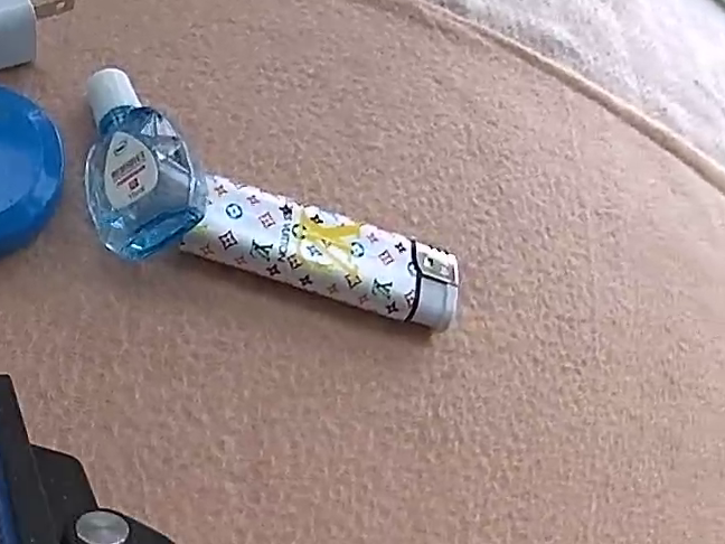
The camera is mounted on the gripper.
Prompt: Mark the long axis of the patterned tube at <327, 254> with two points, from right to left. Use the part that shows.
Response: <459, 302> and <191, 209>

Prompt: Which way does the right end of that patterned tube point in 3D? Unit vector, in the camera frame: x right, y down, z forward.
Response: [0.90, 0.29, 0.33]

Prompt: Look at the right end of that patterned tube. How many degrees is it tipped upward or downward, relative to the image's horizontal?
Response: down by 19 degrees

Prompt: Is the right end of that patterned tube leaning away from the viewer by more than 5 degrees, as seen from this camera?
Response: yes

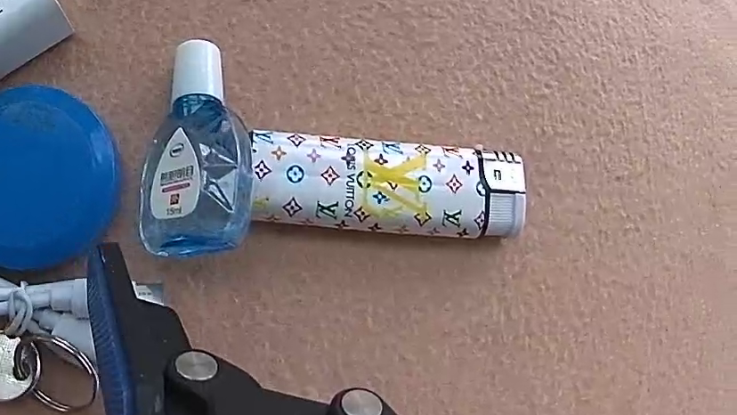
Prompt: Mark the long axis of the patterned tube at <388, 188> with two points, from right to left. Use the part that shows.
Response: <526, 200> and <247, 173>

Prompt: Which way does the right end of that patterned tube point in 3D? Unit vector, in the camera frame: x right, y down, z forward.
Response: [0.96, 0.10, 0.26]

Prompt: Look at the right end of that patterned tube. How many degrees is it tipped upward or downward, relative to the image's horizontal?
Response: down by 5 degrees

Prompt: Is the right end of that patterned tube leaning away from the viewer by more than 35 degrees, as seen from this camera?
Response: no

